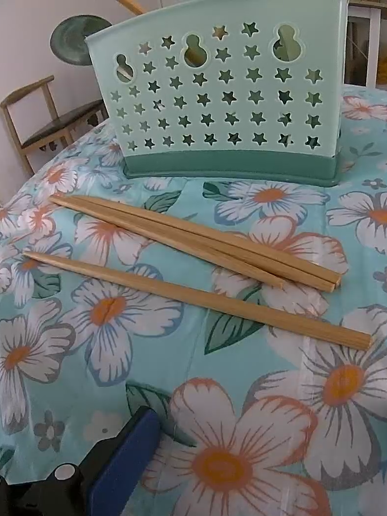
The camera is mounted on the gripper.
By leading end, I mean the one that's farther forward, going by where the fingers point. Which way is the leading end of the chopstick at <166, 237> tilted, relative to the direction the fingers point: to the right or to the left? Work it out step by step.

Ends: left <50, 196>; right <283, 284>
Axis, right to left (right, down, forward): (-0.75, -0.32, 0.57)
Fingers: (0.27, -0.04, 0.96)
Result: left

